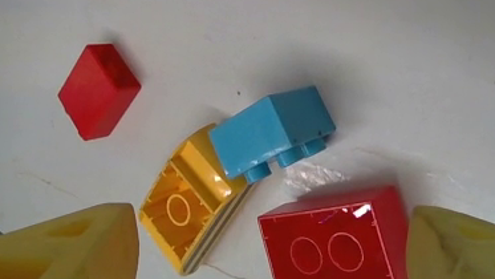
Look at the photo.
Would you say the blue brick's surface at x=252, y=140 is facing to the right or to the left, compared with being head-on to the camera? Left
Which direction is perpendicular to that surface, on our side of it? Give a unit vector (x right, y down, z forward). x=-0.60, y=0.18, z=-0.78
